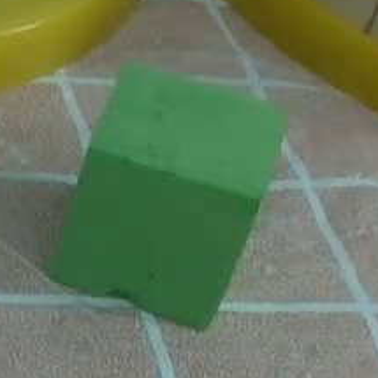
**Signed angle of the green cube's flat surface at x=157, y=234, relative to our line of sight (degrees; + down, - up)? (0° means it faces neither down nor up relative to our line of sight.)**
32

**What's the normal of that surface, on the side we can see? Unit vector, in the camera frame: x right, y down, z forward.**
x=-0.14, y=0.51, z=-0.85

